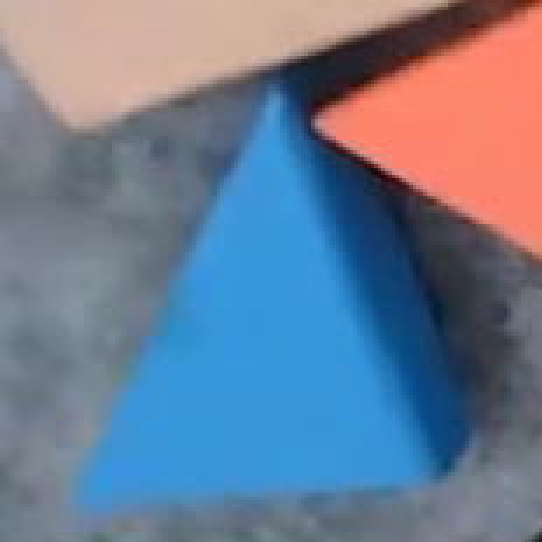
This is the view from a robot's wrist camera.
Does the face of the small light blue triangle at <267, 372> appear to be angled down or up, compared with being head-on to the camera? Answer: down
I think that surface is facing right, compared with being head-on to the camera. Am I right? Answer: no
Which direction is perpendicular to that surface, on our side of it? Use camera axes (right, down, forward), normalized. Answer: x=-0.49, y=0.46, z=-0.74
